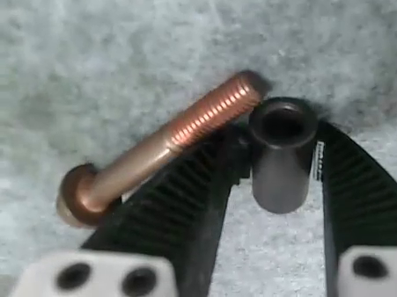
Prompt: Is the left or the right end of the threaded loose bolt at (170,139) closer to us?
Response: right

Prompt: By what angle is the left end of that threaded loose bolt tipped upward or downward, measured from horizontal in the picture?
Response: 35 degrees down

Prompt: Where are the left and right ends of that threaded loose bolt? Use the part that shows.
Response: (60,215) and (263,75)

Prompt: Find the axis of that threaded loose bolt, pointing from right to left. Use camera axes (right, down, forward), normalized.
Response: [-0.67, 0.43, 0.60]

